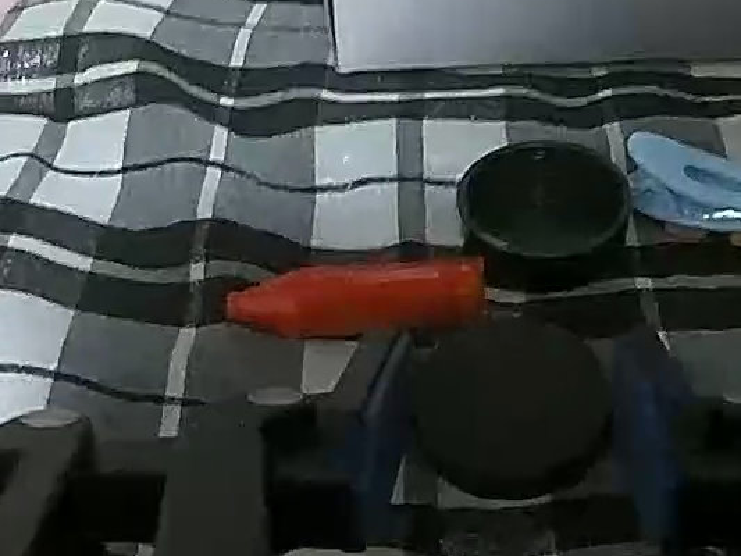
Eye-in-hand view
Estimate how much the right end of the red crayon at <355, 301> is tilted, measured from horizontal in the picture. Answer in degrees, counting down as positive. -6
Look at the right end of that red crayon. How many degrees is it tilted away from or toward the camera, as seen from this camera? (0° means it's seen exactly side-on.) 2° toward the camera
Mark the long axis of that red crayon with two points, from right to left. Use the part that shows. <486, 286> and <224, 313>
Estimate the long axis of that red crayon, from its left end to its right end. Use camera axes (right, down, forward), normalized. [0.99, -0.11, -0.03]
